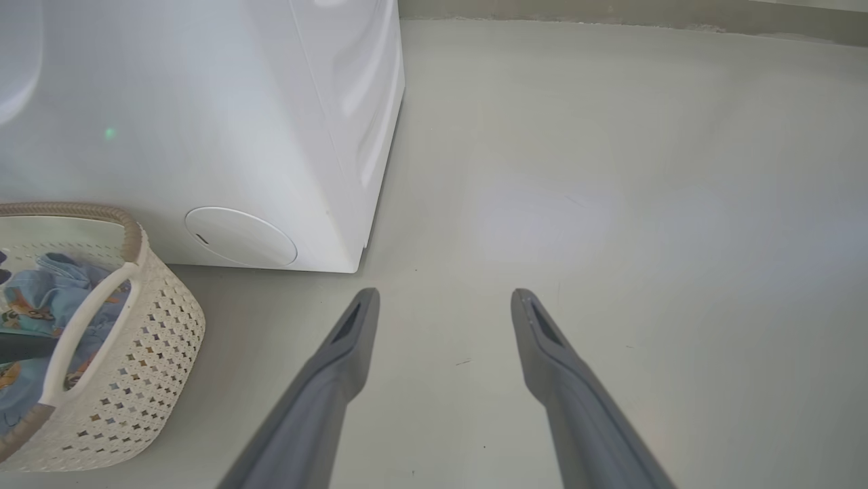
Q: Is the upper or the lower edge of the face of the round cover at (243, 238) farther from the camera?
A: Lower.
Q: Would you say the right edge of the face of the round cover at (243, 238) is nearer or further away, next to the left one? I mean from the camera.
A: Nearer.
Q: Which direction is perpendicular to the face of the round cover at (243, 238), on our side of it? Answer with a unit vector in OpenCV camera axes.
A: (-0.08, 0.82, -0.56)
